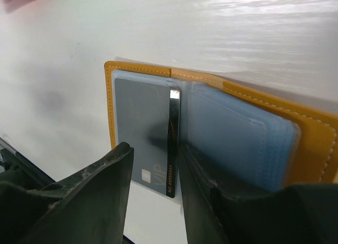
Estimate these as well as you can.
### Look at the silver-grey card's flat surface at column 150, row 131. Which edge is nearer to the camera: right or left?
the right edge

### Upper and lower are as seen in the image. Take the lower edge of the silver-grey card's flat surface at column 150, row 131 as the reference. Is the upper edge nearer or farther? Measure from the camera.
nearer

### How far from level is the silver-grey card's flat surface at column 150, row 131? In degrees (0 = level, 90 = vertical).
1 deg

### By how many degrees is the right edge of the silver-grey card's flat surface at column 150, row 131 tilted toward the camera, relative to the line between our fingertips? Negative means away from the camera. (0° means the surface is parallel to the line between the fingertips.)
39

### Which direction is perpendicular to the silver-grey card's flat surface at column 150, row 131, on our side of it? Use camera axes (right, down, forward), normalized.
[-0.59, 0.30, -0.75]

